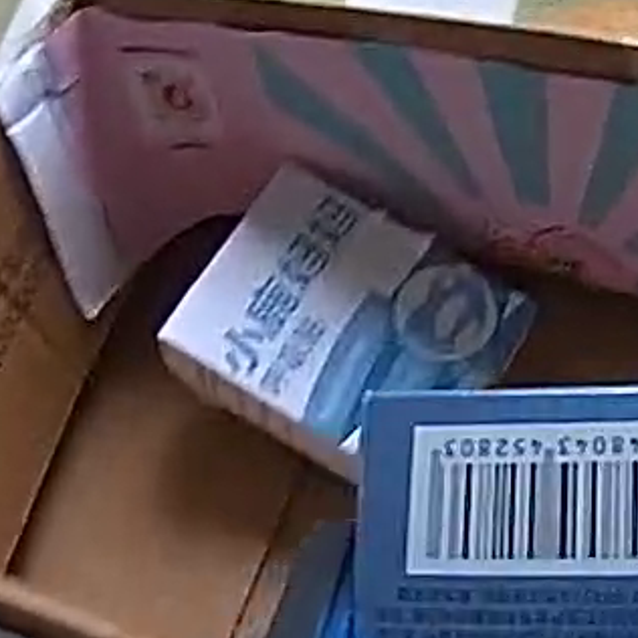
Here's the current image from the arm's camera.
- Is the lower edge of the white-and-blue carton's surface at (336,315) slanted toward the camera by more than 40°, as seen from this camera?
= No
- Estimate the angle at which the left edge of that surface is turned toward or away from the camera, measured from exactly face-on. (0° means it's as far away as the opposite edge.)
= 0°
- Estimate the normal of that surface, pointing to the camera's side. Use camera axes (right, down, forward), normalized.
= (-0.01, -0.36, -0.93)
